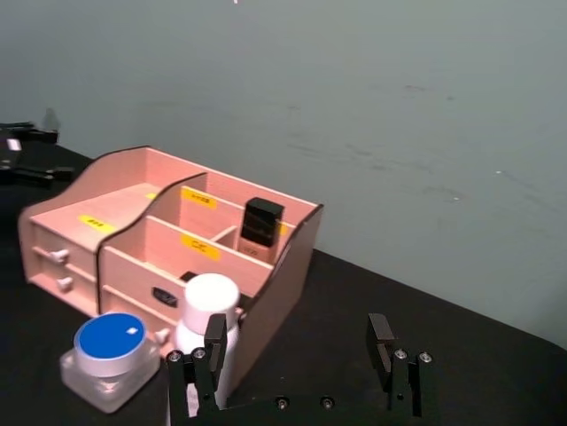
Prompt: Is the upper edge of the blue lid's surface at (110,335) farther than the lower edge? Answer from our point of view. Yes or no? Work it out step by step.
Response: Normal (right, down, forward): (0.16, -0.90, -0.40)
Result: Yes

